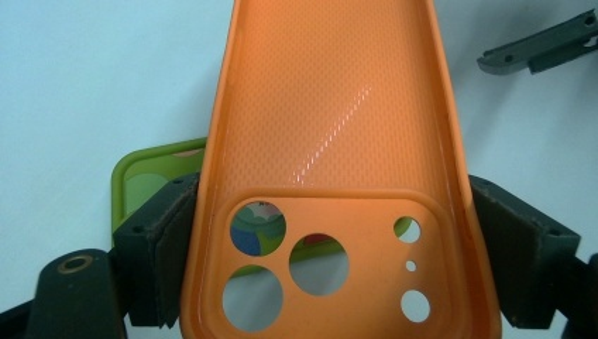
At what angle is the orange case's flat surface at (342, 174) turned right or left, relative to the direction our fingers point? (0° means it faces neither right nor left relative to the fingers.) 3° left.
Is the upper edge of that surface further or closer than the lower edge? Further.
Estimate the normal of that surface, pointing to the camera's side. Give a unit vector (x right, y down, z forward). (-0.04, -0.41, -0.91)
